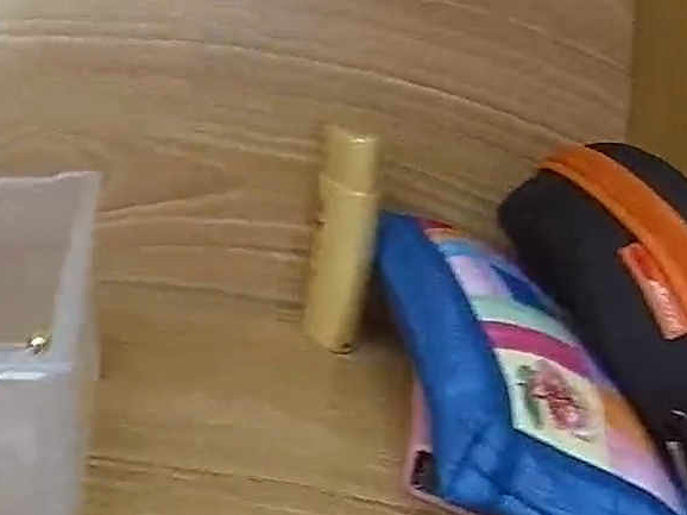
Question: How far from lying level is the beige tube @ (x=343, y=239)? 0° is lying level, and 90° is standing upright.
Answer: 88°

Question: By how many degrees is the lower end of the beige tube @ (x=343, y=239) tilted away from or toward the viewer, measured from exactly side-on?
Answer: 18° away

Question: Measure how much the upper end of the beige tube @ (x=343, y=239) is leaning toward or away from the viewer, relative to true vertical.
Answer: 2° toward

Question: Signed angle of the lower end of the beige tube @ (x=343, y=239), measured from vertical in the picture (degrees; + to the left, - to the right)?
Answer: 8

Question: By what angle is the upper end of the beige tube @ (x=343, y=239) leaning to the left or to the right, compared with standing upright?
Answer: 0°

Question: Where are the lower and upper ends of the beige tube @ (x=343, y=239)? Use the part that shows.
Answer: (x=325, y=348) and (x=355, y=129)

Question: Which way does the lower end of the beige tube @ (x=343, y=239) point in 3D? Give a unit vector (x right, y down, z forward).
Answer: x=-0.19, y=0.93, z=0.32

